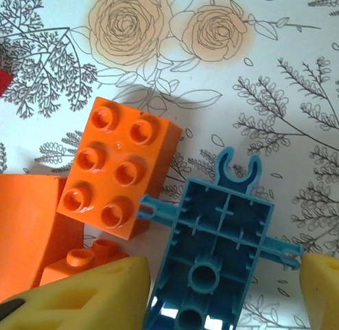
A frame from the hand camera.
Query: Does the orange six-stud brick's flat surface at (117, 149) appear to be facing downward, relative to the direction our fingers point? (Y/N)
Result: N
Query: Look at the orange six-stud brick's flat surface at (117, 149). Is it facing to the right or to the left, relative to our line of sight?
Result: left
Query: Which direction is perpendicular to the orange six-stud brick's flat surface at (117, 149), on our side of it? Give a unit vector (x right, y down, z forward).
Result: [-0.28, -0.05, -0.96]
